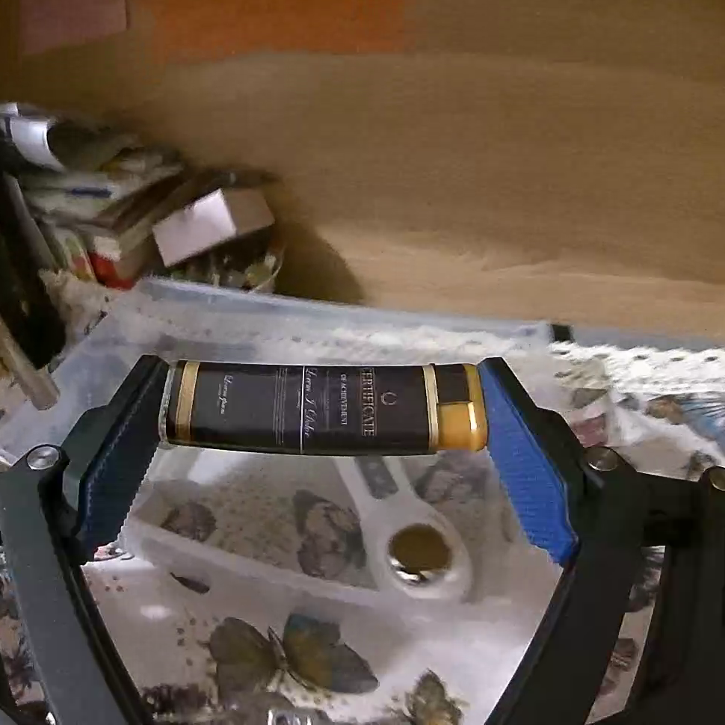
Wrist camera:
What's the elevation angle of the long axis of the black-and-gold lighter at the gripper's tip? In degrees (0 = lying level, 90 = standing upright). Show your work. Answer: Ends: right (490, 408); left (161, 402)
Axis, left to right (right, down, forward): (1.00, 0.00, 0.04)
Up: (-0.01, -0.70, -0.71)
Result: 3°
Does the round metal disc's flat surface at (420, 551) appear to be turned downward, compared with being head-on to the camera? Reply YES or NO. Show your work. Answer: Normal (right, down, forward): (0.01, -0.69, -0.72)
Result: NO
